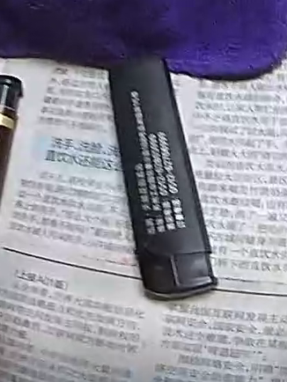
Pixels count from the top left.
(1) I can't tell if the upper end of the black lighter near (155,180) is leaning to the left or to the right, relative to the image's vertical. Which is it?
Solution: left
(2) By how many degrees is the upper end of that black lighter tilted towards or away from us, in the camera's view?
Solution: 18 degrees away
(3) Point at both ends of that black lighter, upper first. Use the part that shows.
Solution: (132,60) and (180,299)
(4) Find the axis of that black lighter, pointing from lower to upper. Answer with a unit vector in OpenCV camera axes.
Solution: [-0.17, -0.95, 0.28]
